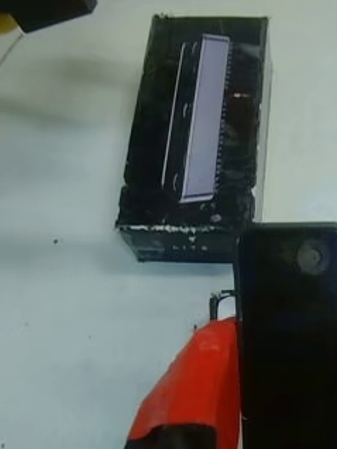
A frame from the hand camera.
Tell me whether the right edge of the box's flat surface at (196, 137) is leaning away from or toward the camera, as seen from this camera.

Toward

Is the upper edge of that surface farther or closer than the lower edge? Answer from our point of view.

Farther

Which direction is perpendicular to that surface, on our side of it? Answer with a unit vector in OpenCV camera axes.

x=-0.24, y=-0.54, z=-0.81

